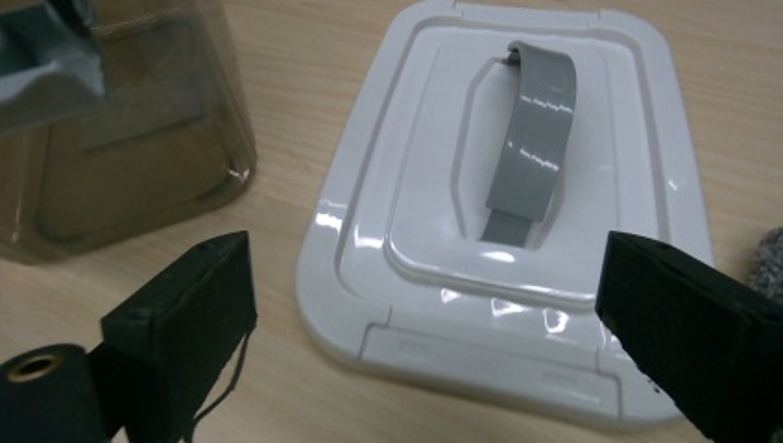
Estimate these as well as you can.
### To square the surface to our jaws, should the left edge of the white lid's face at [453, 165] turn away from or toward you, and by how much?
turn it toward me by 2 degrees

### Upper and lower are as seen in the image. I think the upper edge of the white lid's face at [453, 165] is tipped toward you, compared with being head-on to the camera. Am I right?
no

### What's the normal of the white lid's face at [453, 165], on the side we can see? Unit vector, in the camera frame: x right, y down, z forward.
(-0.03, -0.56, -0.83)

